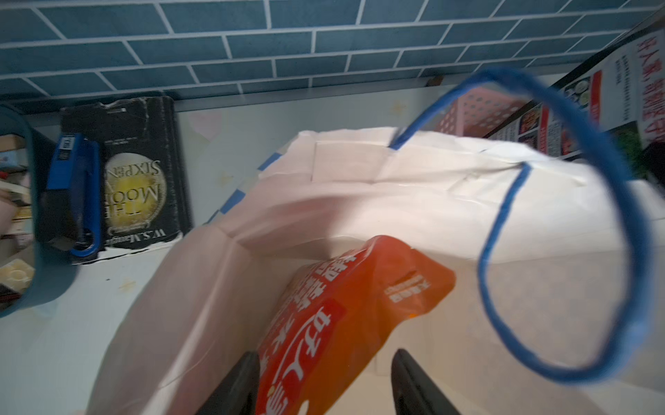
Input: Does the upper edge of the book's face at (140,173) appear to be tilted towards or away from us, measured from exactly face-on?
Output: away
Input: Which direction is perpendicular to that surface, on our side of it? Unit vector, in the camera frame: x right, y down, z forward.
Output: [0.14, -0.24, -0.96]
